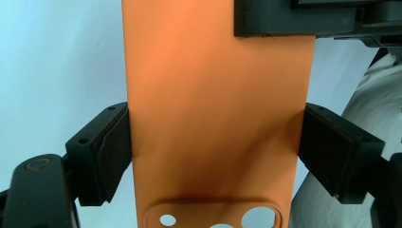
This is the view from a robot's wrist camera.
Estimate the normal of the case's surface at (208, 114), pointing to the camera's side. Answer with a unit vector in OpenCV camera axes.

x=0.02, y=0.24, z=-0.97

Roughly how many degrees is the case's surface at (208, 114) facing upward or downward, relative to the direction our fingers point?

4 degrees up

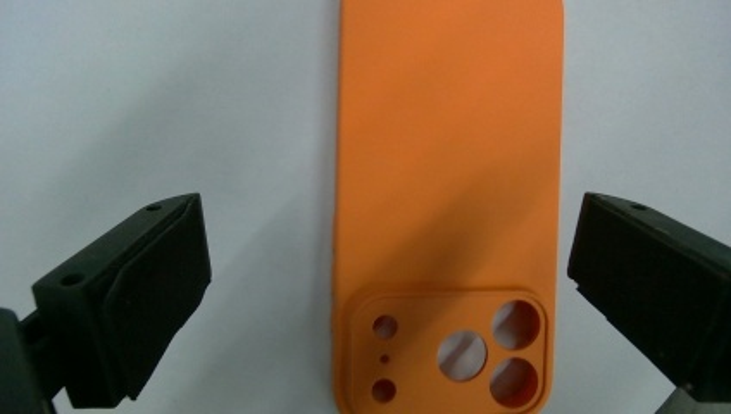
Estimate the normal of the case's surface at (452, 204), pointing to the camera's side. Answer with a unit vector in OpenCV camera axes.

x=0.13, y=0.01, z=-0.99

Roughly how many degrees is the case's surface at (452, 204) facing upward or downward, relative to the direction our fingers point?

17 degrees up

